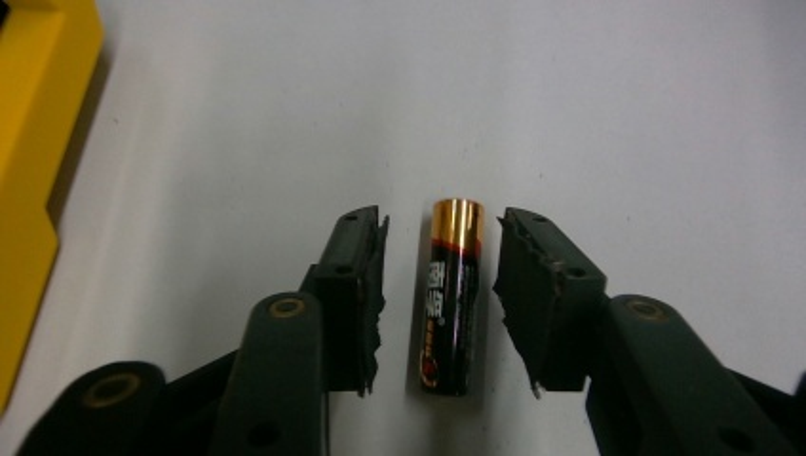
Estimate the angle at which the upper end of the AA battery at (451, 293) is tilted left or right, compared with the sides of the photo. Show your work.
Ends: upper (458, 198); lower (444, 394)
Result: 4° right

